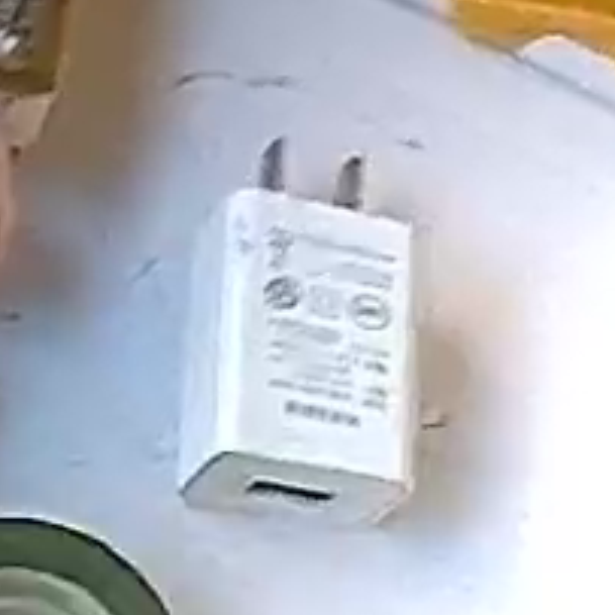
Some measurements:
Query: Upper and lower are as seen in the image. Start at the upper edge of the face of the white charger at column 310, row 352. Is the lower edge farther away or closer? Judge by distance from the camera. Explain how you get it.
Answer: Normal (right, down, forward): (0.31, -0.41, -0.86)
Result: closer
